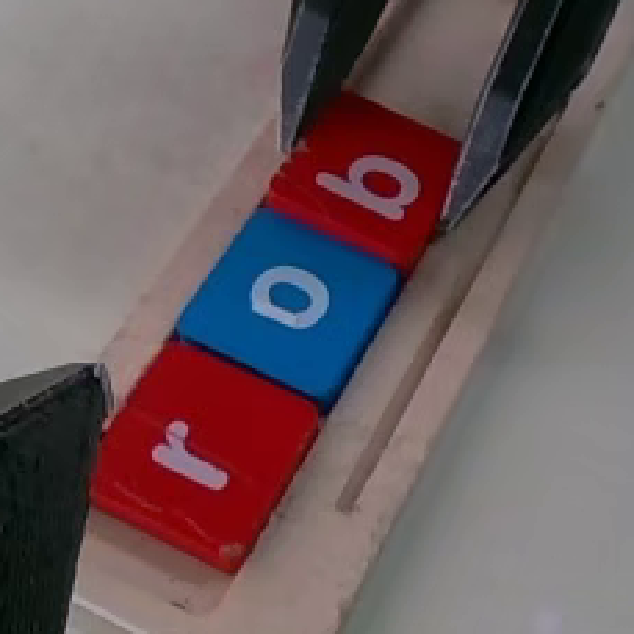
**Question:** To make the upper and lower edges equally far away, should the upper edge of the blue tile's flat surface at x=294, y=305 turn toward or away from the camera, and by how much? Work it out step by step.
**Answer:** Normal (right, down, forward): x=0.02, y=-0.51, z=-0.86
Result: turn it toward the camera by 31 degrees

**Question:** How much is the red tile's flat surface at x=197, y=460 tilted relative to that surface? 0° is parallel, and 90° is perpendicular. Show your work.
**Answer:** Normal (right, down, forward): x=0.03, y=-0.53, z=-0.85
Other normal: x=0.02, y=-0.51, z=-0.86
Result: 1 degree

